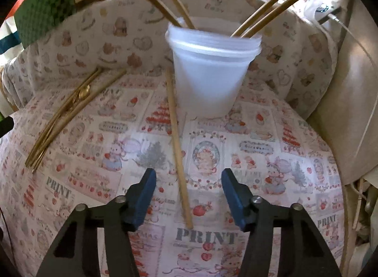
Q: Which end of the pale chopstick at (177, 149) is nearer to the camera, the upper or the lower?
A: the lower end
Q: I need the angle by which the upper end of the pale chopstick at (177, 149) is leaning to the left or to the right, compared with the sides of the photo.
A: 8° to the left
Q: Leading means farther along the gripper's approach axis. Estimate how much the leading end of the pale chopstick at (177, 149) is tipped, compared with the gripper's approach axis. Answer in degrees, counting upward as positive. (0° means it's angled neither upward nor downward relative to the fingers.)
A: 41
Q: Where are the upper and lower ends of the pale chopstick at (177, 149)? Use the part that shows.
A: (168, 68) and (189, 229)
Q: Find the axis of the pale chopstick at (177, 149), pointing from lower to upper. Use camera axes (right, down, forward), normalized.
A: (-0.16, -0.83, 0.53)
